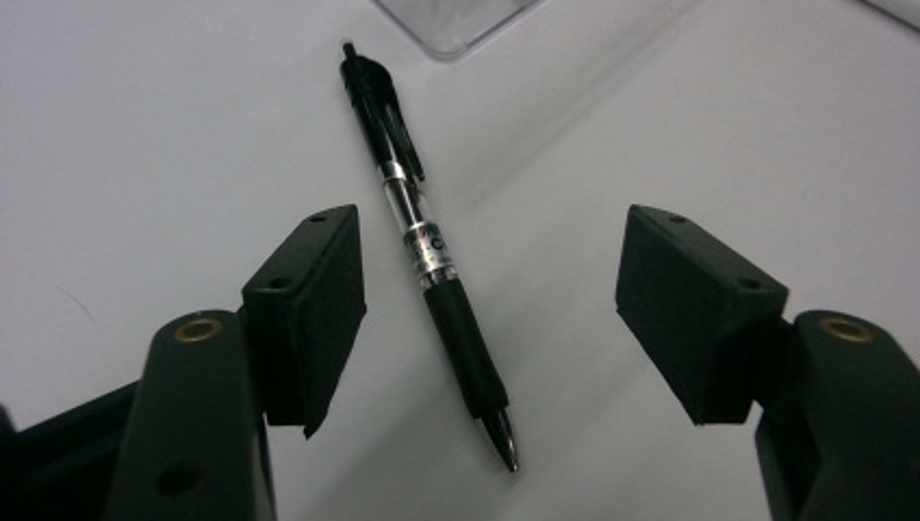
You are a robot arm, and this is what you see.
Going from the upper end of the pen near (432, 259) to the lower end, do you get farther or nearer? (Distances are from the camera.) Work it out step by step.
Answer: Ends: lower (512, 472); upper (351, 42)
Axis, upper to lower (right, down, forward): x=0.35, y=0.89, z=-0.29
Result: nearer
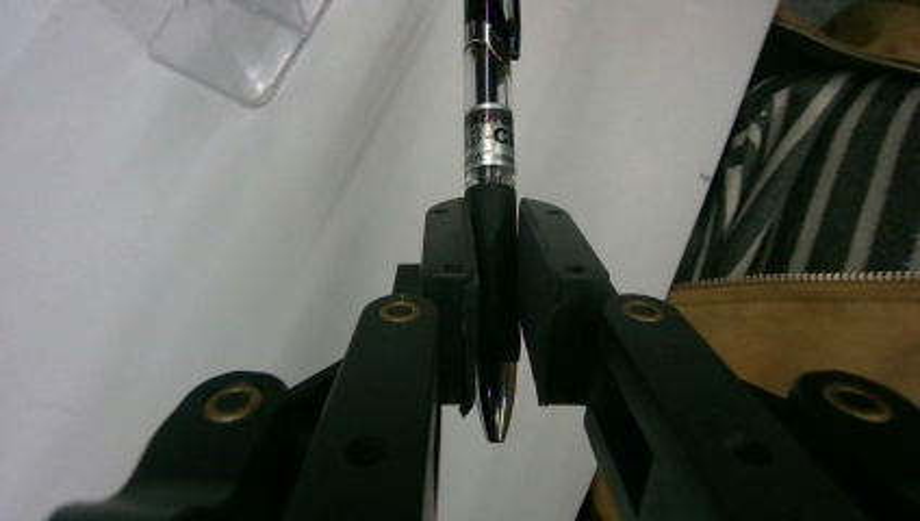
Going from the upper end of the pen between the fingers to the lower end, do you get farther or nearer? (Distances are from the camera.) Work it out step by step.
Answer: Ends: lower (500, 441); upper (483, 0)
Axis, upper to lower (right, down, forward): x=0.03, y=1.00, z=-0.09
Result: nearer
